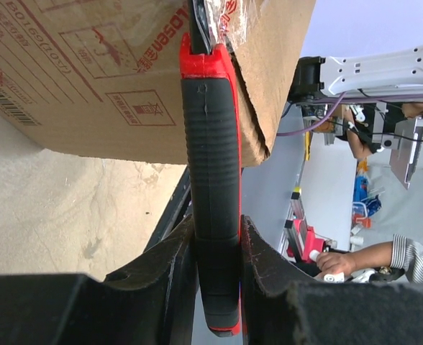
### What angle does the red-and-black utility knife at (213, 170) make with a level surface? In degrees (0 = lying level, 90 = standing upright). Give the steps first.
Ends: lower (222, 336); upper (204, 0)
Axis, upper to lower (right, down, forward): x=0.05, y=0.92, z=0.39
Up: x=0.86, y=0.07, z=-0.50
Result: 5°

